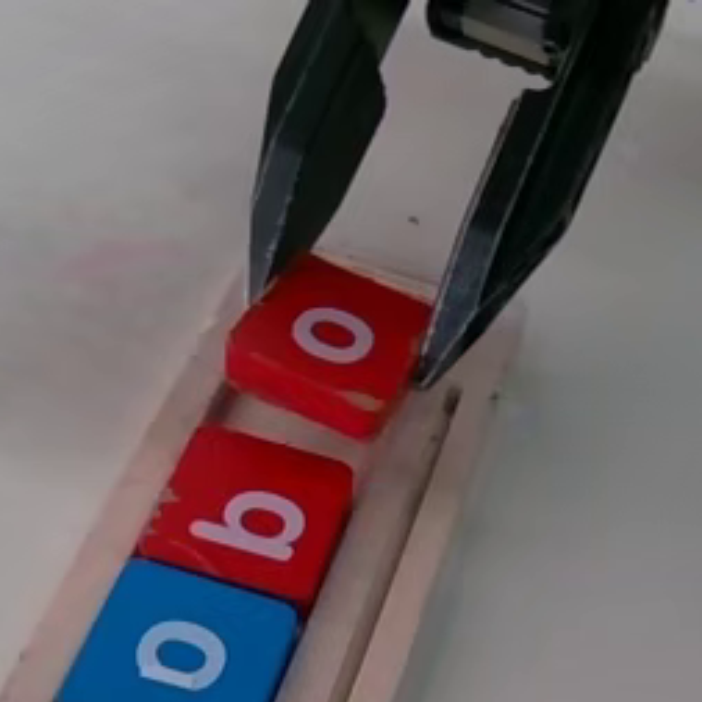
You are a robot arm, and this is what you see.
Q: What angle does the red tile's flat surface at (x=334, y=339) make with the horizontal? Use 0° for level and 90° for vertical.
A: 2°
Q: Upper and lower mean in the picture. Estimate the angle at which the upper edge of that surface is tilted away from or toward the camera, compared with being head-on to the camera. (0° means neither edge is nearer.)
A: away from the camera by 45°
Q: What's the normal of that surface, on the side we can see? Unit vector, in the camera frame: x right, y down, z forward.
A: (0.14, -0.70, -0.70)
